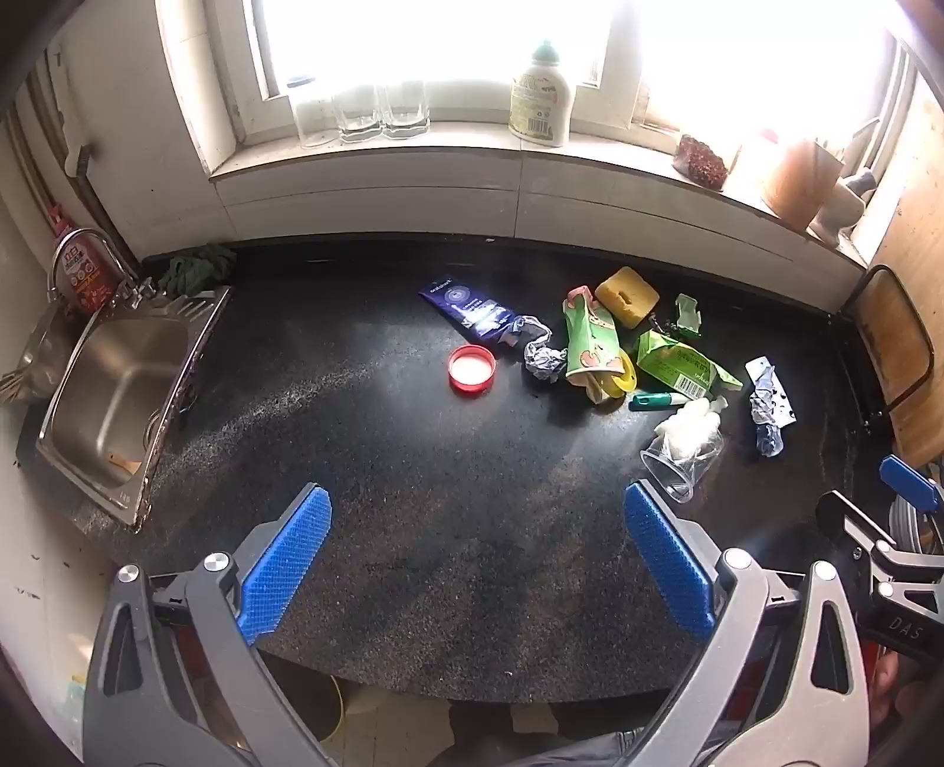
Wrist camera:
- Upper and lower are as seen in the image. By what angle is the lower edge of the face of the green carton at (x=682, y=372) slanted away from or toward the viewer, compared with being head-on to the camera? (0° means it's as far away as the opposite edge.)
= away by 7°
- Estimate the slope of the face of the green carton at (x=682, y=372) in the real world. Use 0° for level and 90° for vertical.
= 41°
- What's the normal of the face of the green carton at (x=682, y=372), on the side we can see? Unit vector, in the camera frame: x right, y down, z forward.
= (-0.25, 0.15, -0.96)
